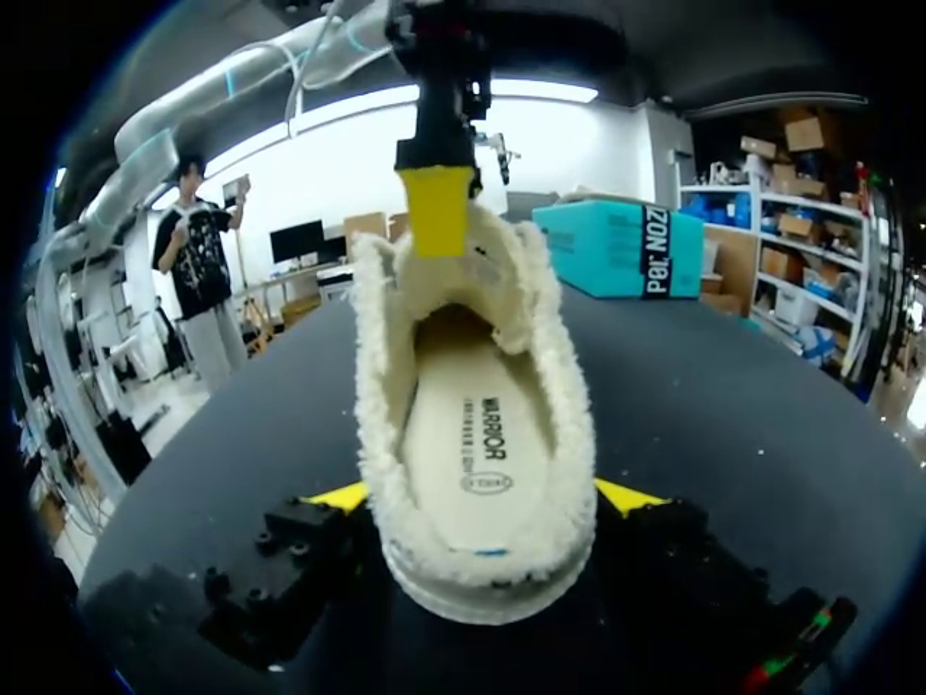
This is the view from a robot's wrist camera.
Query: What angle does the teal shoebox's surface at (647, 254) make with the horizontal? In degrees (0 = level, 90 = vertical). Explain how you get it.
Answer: Normal (right, down, forward): (0.04, 0.39, -0.92)
Up: (-0.09, -0.92, -0.37)
Result: 89°
